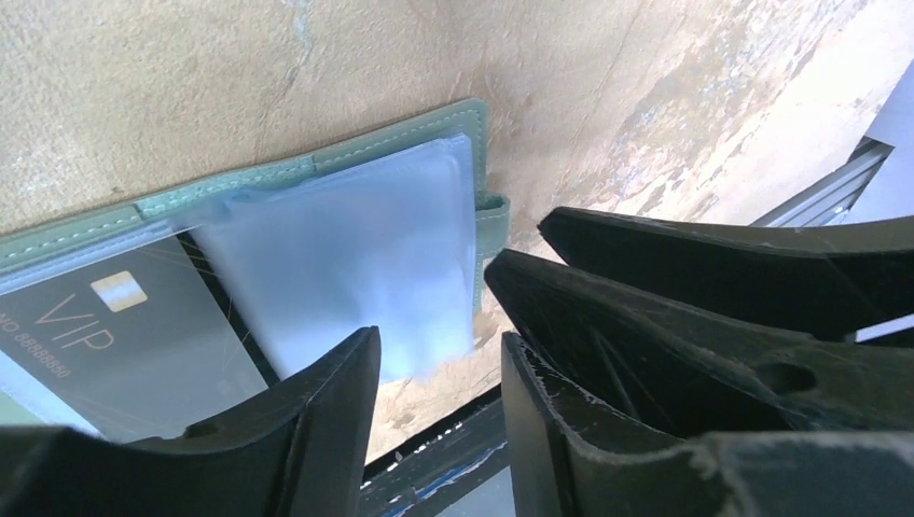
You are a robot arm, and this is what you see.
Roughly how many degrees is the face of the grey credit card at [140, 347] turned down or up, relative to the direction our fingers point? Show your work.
Normal (right, down, forward): x=0.50, y=0.56, z=-0.66
Fingers: x=0.01, y=-0.74, z=0.67
Result: 8 degrees up

